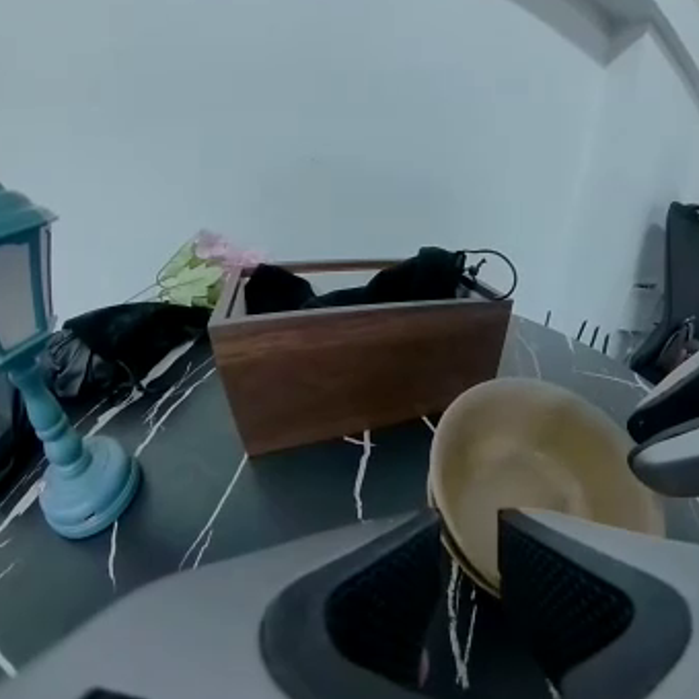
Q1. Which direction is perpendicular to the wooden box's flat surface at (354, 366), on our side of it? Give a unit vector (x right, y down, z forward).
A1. (0.21, 0.47, -0.86)

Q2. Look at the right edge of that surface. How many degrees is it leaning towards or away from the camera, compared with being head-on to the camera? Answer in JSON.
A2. {"direction": "away", "degrees": 16}

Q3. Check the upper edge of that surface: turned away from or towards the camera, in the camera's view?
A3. Towards

